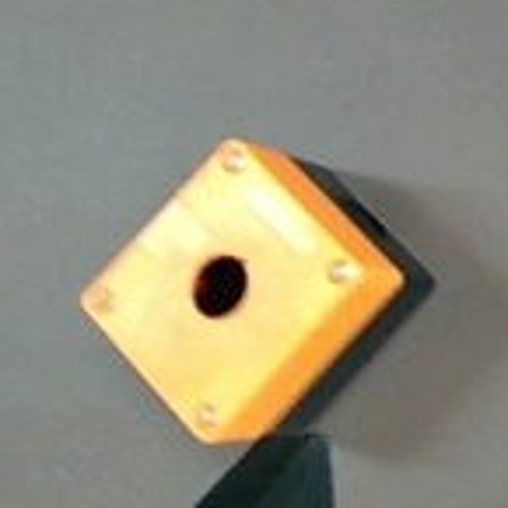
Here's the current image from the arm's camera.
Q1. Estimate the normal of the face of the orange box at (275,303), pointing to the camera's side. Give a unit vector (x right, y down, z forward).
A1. [-0.51, -0.09, -0.86]

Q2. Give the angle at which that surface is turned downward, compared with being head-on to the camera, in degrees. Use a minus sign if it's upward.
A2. -4

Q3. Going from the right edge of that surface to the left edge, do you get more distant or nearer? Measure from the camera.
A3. more distant

